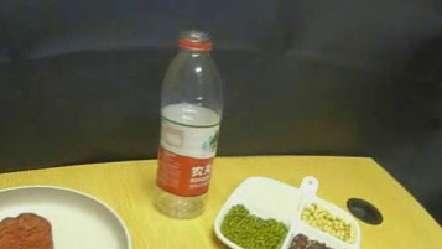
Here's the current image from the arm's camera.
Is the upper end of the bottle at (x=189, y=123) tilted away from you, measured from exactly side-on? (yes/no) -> No
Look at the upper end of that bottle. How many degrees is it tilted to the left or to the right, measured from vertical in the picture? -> 5° right
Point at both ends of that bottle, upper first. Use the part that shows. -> (x=193, y=30) and (x=176, y=217)
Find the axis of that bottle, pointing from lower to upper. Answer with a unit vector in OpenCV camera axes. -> x=0.15, y=-0.97, z=-0.20
